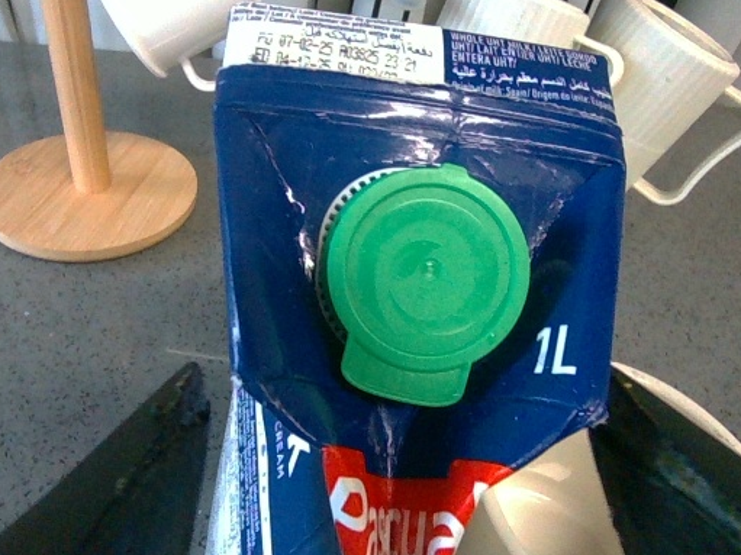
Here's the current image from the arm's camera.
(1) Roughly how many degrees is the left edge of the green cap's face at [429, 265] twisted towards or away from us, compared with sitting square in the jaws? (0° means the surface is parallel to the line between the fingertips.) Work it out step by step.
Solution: Normal (right, down, forward): [0.07, 0.11, -0.99]
Line between the fingertips: [1.00, 0.02, 0.08]
Result: 0 degrees
